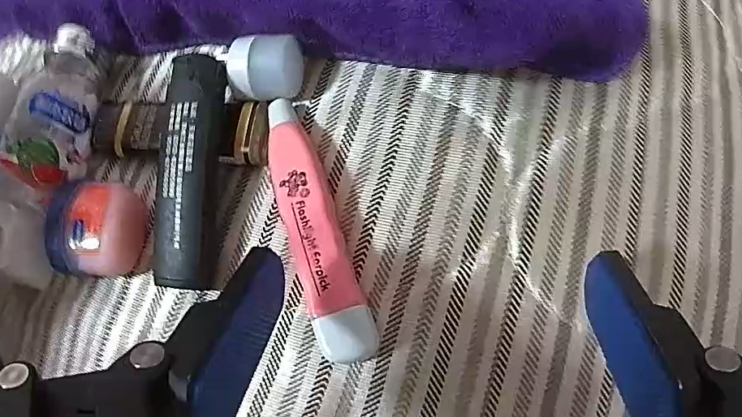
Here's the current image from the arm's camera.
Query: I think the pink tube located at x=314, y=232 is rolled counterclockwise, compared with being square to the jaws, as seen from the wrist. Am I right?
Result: yes
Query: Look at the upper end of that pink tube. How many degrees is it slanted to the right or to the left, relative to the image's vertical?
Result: left by 17 degrees
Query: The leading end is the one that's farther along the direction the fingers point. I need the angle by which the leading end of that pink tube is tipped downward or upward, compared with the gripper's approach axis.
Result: up by 45 degrees
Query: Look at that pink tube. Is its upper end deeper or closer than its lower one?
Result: deeper
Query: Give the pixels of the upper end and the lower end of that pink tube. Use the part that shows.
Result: x=277, y=100 and x=358, y=361
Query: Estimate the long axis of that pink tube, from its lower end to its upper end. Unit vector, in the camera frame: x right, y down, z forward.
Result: x=-0.32, y=-0.87, z=0.38
